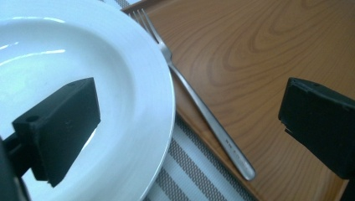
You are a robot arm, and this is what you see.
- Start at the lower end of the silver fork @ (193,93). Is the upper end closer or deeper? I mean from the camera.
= deeper
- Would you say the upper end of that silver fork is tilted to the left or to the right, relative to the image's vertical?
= left
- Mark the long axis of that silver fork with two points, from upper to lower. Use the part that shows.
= (136,9) and (251,179)
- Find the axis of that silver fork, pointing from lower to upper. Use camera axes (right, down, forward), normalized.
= [-0.51, -0.81, 0.29]
